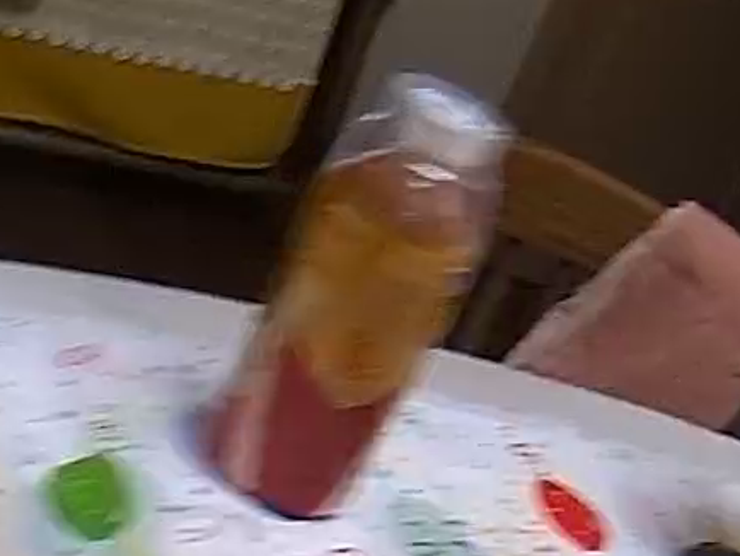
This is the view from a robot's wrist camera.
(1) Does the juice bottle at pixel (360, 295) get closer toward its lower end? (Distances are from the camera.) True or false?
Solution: false
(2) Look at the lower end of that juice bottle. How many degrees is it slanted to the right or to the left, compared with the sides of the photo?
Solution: to the left by 26°
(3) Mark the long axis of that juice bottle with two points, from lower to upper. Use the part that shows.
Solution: (255, 502) and (456, 87)
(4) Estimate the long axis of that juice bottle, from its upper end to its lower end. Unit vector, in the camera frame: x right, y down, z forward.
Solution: [-0.44, 0.85, 0.29]
